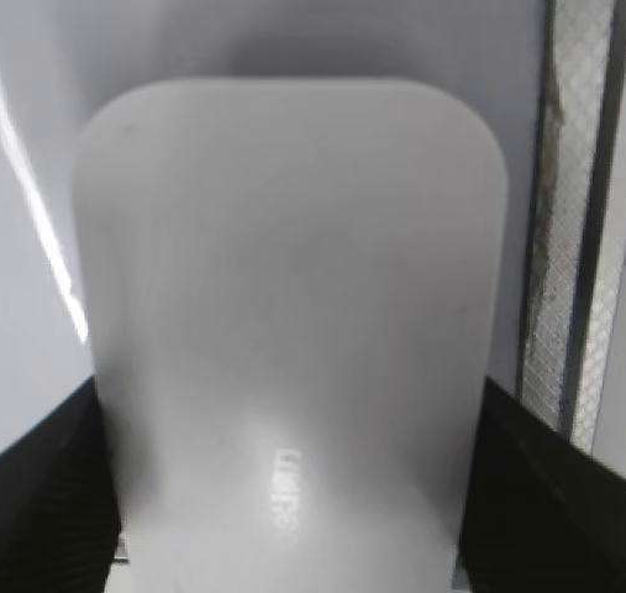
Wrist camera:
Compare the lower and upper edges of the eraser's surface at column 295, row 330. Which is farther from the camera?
Lower.
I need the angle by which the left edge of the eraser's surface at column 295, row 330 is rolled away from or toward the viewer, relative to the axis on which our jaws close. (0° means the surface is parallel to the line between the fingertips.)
3 degrees away.
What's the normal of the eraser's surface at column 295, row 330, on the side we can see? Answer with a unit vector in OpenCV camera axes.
(0.02, 0.41, -0.91)
